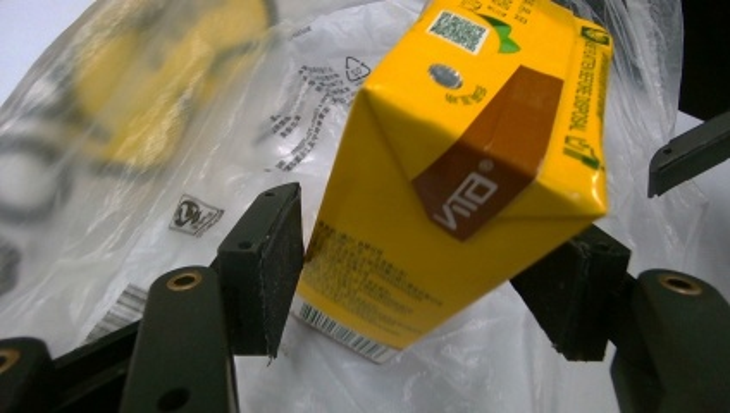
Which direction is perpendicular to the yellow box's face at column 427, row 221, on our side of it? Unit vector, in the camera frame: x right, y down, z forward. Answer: (-0.40, 0.68, -0.61)
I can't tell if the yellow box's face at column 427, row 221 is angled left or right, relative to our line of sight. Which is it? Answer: Left.
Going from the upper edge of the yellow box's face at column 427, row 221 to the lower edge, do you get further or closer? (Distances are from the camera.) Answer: Further.
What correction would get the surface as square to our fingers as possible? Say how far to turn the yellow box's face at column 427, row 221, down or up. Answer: Turn it 31 degrees up.
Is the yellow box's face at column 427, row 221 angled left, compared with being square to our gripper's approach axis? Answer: Yes.
